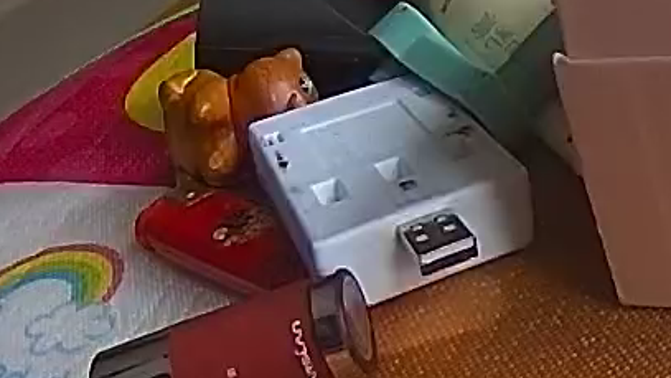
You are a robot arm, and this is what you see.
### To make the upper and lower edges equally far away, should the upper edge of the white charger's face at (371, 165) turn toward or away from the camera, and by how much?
Turn it 66 degrees toward the camera

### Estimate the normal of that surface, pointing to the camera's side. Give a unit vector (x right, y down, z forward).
[-0.21, -0.89, -0.40]

